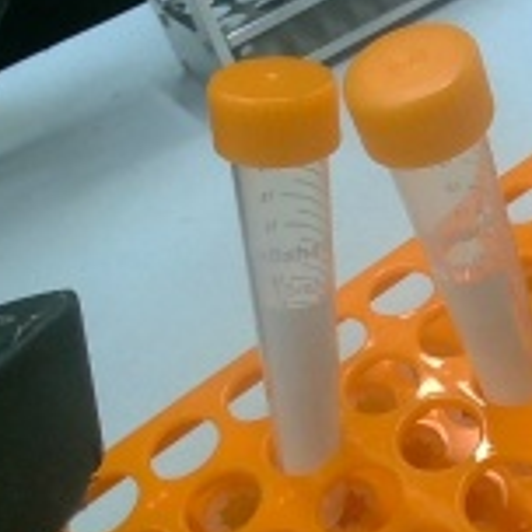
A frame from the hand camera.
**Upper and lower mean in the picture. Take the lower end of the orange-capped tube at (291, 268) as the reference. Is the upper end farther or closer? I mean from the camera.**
Closer.

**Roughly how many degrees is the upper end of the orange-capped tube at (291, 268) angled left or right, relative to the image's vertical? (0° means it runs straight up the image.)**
4° left.

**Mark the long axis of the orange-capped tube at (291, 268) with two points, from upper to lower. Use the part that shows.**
(275, 57) and (307, 471)

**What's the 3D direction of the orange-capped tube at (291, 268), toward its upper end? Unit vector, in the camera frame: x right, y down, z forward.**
[-0.08, -0.81, -0.58]

